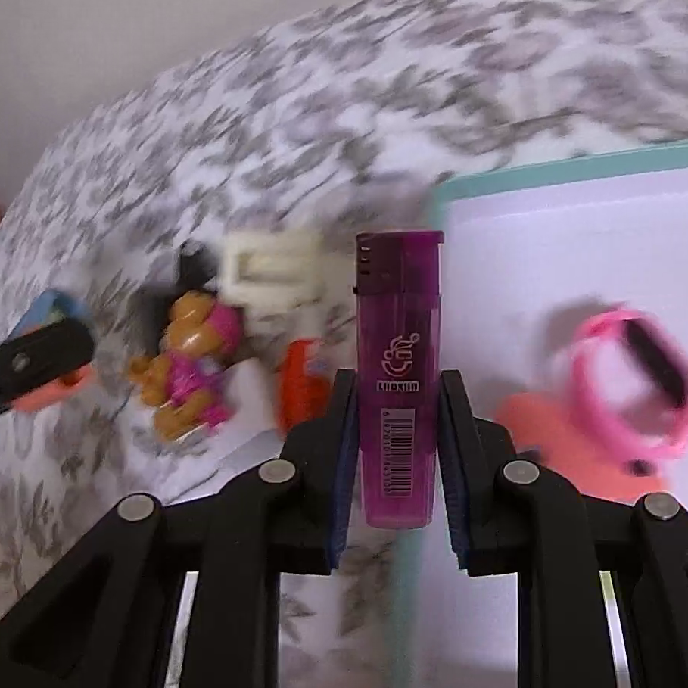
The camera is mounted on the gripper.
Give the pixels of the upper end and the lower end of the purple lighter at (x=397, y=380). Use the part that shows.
(x=400, y=231) and (x=394, y=528)
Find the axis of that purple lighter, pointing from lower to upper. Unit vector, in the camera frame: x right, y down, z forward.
(0.00, -0.97, -0.25)
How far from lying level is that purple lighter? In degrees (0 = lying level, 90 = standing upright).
34°
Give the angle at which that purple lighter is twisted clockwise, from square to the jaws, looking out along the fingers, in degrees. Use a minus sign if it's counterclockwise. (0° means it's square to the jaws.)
1
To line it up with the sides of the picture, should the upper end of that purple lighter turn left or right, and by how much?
turn it 1° left
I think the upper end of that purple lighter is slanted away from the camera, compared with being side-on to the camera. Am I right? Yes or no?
no
